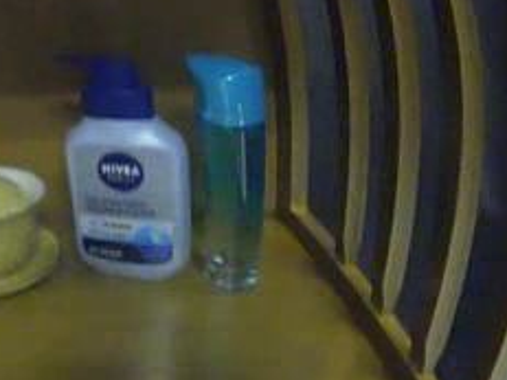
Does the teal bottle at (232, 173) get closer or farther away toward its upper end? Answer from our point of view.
Closer
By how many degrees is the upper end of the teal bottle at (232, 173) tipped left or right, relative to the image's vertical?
Right by 1°
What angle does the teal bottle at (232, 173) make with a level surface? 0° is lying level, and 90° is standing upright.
88°
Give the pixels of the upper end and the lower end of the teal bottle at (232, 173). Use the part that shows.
(228, 55) and (224, 292)
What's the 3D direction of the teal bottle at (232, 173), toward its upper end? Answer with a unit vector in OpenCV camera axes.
(0.11, -0.91, -0.39)
